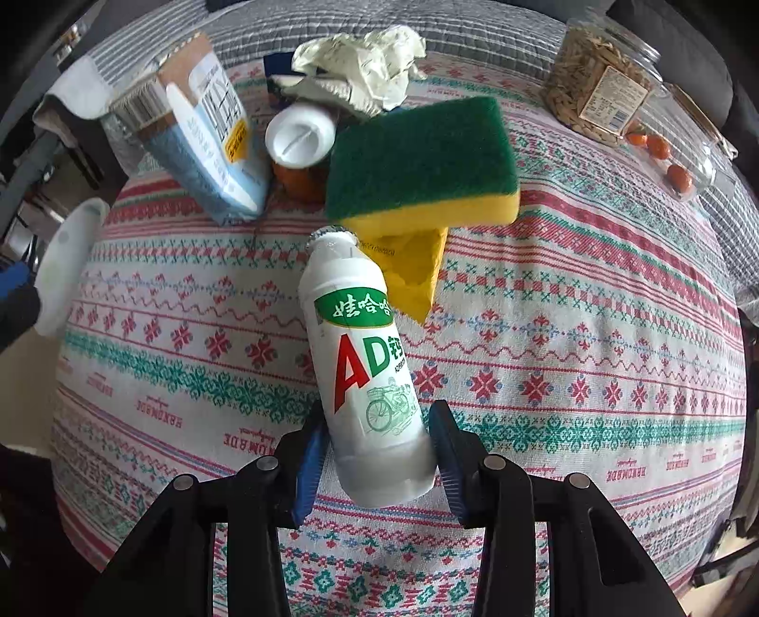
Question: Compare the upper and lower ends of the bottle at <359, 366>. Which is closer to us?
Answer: The lower end.

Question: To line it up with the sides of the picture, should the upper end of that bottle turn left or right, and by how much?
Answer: Turn it 14 deg right.

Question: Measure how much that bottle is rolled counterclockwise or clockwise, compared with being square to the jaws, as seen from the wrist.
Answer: 17 deg counterclockwise.

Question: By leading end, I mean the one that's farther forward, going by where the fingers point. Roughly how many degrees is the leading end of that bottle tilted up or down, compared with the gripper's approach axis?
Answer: 59 deg up.

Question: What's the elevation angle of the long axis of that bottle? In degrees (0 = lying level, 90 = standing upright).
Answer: 1 deg.

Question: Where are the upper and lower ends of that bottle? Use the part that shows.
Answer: <326, 227> and <397, 504>

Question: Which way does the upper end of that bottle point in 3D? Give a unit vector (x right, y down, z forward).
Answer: x=-0.26, y=-0.90, z=0.35

